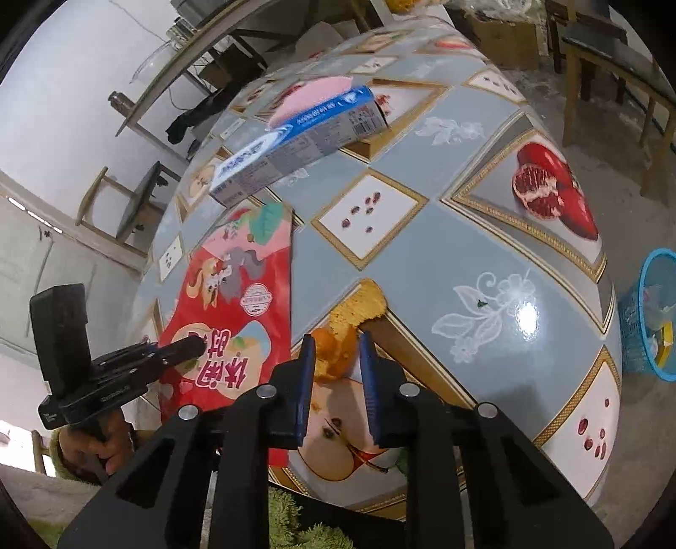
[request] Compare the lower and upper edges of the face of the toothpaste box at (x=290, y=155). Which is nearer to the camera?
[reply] The upper edge
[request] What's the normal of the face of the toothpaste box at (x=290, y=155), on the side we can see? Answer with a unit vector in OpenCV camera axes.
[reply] [0.04, 0.83, -0.55]
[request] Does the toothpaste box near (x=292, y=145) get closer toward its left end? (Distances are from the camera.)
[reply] No
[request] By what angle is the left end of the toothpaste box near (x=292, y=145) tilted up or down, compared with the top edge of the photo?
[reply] 30° down
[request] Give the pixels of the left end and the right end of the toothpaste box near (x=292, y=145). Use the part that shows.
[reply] (x=213, y=198) and (x=377, y=102)
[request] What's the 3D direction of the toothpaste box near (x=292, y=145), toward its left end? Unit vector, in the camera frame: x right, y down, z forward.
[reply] [-0.87, 0.32, 0.37]
